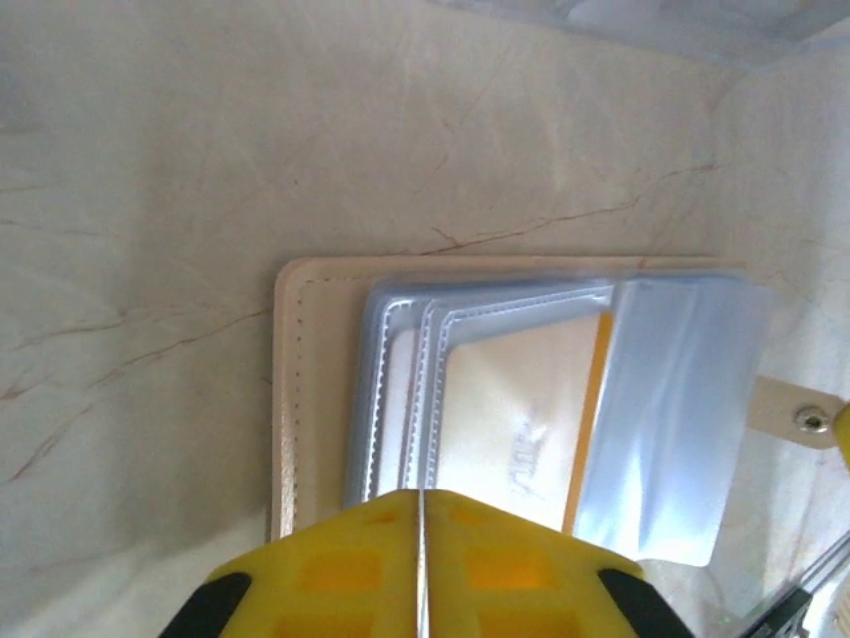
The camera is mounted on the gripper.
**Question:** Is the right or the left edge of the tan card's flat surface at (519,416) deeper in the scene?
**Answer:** The right edge.

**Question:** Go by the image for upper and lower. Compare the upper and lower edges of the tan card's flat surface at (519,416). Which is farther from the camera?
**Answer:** The lower edge.

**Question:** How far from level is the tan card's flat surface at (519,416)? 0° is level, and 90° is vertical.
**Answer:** 2°.

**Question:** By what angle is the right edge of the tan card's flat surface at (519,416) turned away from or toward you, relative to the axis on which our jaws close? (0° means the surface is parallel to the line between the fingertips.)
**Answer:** 35° away from me.

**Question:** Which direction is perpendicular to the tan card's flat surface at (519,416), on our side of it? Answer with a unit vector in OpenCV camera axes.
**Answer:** x=0.59, y=0.25, z=-0.77

